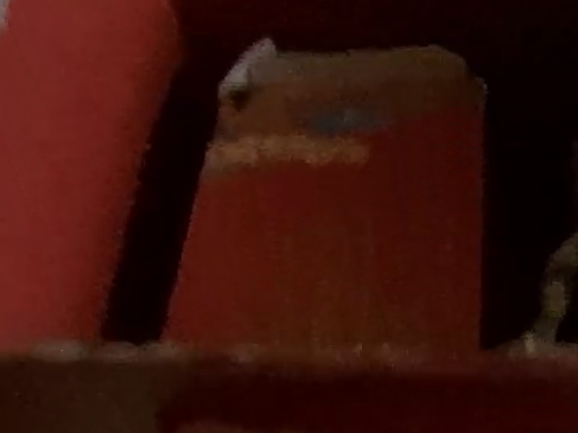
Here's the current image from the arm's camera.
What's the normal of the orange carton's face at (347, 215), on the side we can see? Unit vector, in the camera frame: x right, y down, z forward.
x=-0.17, y=-0.64, z=-0.75
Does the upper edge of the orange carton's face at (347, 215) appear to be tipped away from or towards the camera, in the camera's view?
away
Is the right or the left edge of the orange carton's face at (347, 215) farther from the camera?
left
